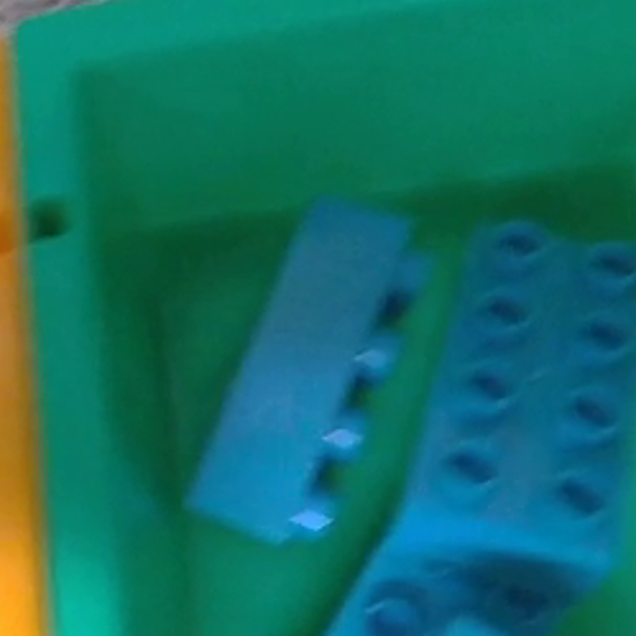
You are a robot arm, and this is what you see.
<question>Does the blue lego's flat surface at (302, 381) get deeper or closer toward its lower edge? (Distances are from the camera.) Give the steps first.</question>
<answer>Normal (right, down, forward): [0.02, -0.23, -0.97]
Result: Closer.</answer>
